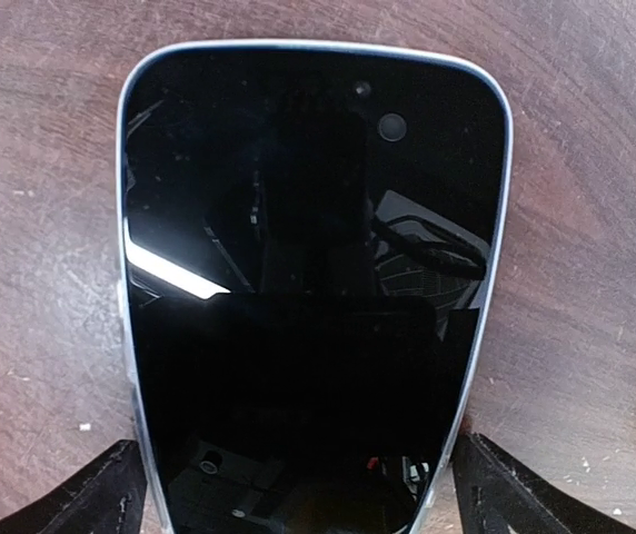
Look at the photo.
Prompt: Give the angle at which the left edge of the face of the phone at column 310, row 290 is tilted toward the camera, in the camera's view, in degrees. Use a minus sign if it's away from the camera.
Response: 2

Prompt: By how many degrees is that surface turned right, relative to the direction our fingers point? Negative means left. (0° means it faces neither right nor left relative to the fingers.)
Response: 0

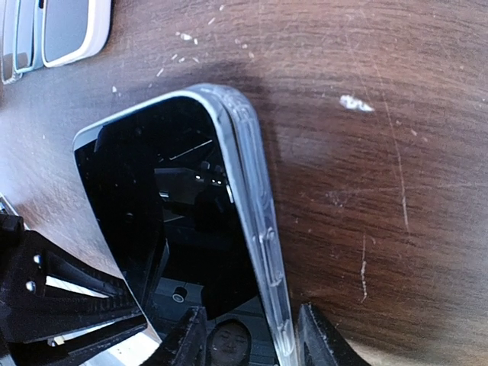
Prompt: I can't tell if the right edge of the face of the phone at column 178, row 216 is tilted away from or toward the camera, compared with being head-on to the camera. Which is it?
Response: toward the camera

